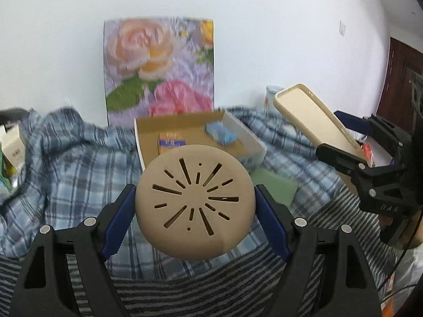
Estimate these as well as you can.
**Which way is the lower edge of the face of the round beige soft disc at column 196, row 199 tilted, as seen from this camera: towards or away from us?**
Towards us

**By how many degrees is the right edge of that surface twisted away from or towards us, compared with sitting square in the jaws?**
2° towards us

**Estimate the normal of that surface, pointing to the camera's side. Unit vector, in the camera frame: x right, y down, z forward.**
x=0.06, y=-0.51, z=-0.86

